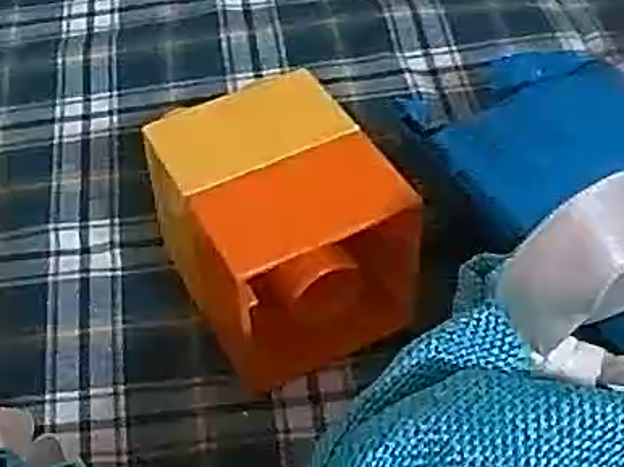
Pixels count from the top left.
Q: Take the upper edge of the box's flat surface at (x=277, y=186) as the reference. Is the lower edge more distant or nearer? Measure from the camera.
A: Nearer.
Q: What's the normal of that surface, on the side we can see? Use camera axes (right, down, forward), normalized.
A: x=-0.02, y=-0.65, z=-0.76
